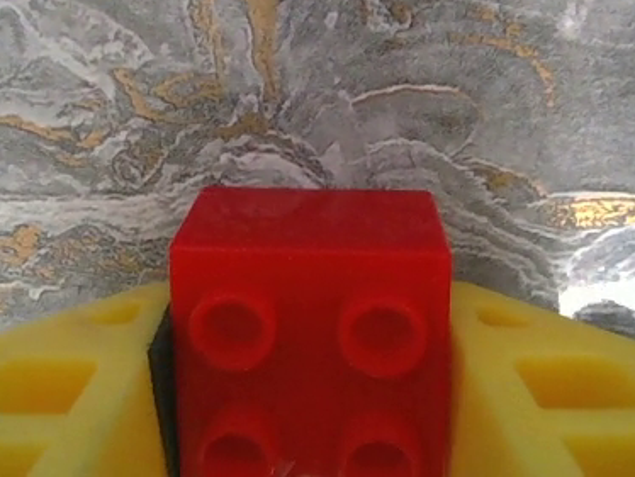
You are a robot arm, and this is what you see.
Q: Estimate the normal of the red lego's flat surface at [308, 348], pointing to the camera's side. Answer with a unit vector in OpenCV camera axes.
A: x=-0.05, y=0.38, z=-0.92
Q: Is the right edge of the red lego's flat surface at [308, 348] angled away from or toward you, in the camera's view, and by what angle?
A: 4 deg toward me
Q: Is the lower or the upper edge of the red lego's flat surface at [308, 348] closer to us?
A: the upper edge
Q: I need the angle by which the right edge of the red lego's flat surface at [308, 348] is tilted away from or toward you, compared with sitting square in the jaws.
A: 4 deg toward me
